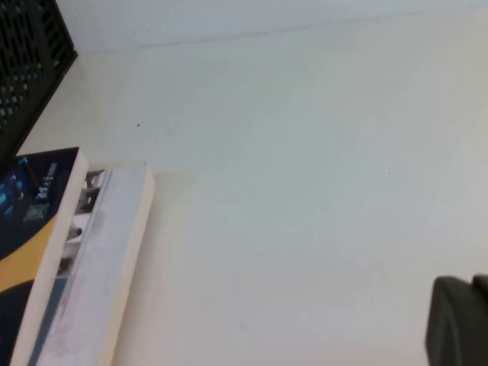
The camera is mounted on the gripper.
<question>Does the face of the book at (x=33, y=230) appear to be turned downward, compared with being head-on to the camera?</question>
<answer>nope</answer>
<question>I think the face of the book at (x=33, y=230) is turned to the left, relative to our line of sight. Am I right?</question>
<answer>yep</answer>
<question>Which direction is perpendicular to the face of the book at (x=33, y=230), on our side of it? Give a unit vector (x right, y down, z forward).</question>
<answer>x=-0.14, y=-0.73, z=-0.66</answer>
